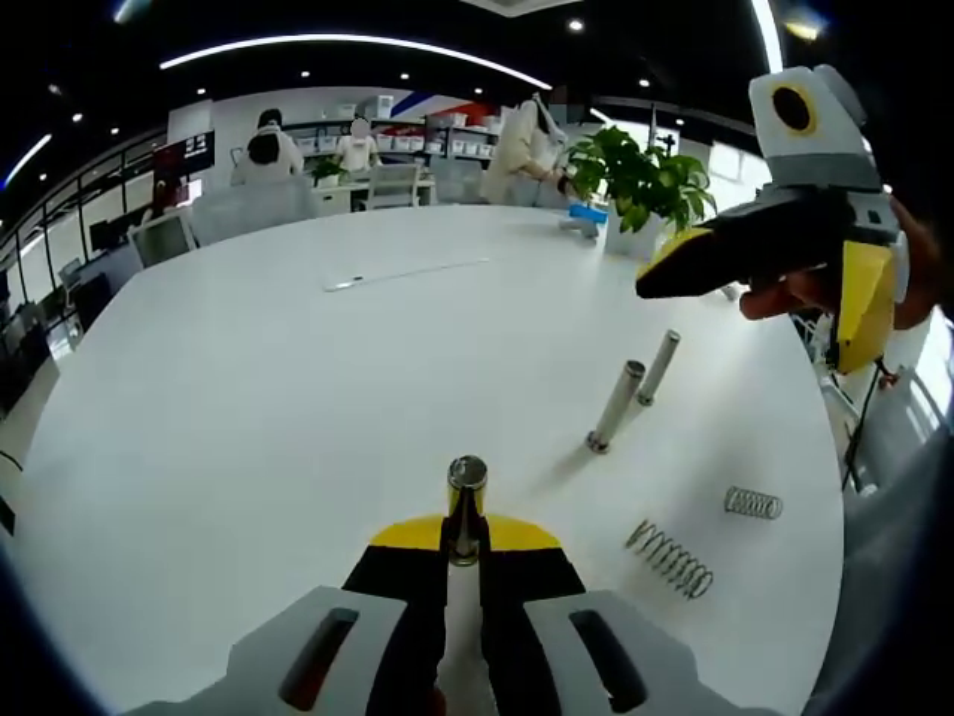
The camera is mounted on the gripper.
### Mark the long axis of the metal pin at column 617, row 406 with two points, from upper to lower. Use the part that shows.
column 638, row 361 and column 593, row 450

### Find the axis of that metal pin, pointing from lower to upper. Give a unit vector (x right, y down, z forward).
[0.10, -0.81, -0.57]

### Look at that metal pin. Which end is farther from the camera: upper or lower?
The lower end

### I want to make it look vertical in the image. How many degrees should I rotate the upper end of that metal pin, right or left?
Turn it 27 degrees left

